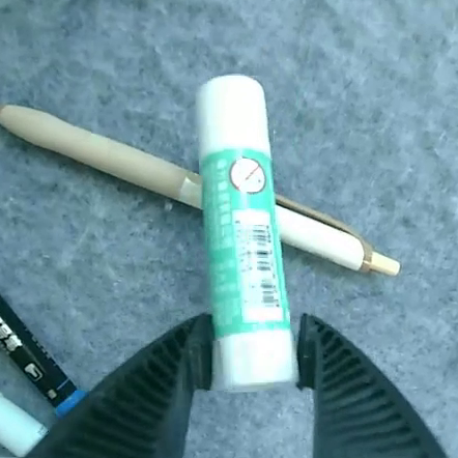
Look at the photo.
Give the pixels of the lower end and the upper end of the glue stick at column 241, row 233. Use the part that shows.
column 257, row 389 and column 225, row 75
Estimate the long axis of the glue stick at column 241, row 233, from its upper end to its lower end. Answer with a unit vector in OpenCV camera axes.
x=0.09, y=0.98, z=-0.18
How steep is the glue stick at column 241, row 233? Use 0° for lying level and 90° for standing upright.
14 deg
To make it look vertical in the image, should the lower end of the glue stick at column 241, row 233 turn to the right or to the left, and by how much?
Turn it 6 deg left
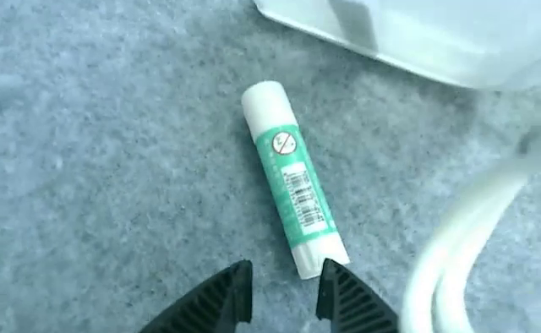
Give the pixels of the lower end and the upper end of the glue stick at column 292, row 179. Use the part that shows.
column 326, row 272 and column 258, row 83
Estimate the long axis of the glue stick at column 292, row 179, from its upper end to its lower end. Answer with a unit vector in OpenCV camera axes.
x=0.31, y=0.90, z=-0.31
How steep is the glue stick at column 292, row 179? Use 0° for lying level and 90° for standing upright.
3 deg
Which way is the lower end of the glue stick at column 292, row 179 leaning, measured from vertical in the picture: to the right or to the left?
Right
